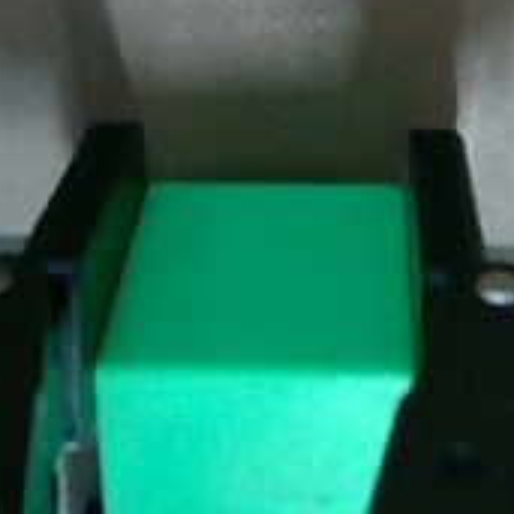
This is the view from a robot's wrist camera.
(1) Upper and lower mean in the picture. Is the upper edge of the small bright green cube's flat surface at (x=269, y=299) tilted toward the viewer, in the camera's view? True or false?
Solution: False.
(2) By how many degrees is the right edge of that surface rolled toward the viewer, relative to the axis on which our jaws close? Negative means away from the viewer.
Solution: -3
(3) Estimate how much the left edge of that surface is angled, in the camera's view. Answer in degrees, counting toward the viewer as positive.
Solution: 0
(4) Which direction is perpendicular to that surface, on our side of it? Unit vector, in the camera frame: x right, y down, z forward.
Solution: (0.00, -0.78, -0.63)
